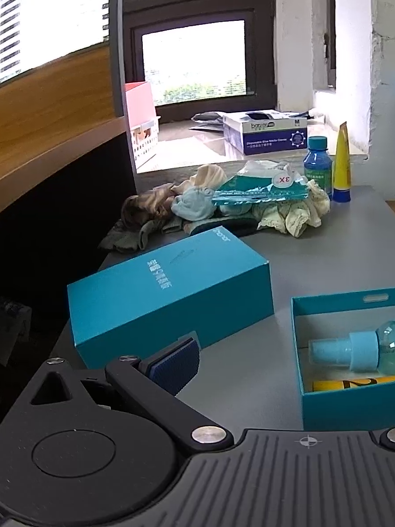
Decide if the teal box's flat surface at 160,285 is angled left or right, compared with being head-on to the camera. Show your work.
Normal (right, down, forward): [-0.18, -0.83, -0.53]
Result: Left.
